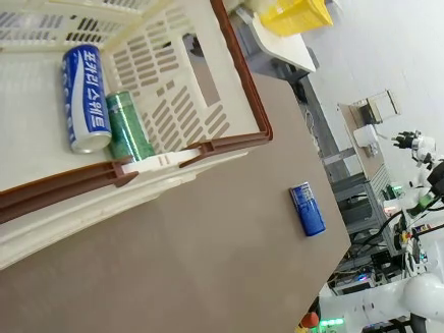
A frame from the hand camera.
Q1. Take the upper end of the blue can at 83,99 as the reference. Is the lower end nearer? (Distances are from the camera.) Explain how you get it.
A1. Ends: lower 90,153; upper 80,45
Axis, upper to lower (right, down, forward): (0.25, 0.95, -0.19)
Result: yes

